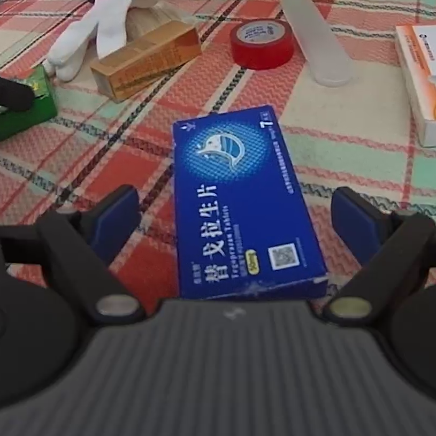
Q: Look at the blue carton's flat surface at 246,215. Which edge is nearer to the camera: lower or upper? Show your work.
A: Normal (right, down, forward): [-0.16, -0.60, -0.79]
Result: the lower edge
